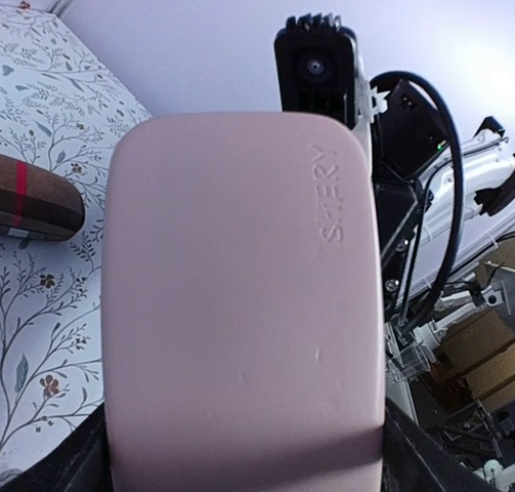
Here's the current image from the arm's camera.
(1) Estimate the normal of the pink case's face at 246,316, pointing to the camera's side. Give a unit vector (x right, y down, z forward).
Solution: [0.09, -0.19, -0.98]
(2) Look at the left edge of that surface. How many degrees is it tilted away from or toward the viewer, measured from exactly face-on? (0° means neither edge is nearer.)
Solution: 3° toward.
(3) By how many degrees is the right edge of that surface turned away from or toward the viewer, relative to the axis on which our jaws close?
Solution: 4° away.
